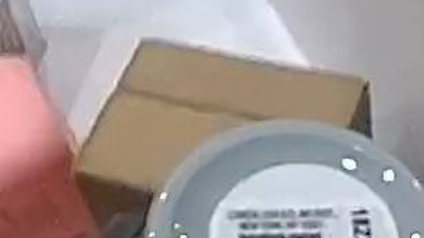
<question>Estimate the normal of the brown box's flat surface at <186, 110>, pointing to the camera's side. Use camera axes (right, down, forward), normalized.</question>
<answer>(-0.13, -0.62, -0.77)</answer>
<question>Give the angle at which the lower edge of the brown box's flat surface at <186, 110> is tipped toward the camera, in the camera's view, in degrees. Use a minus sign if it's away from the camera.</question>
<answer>39</answer>
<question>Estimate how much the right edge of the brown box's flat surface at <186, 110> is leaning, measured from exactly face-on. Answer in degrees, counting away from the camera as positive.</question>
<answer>-11</answer>
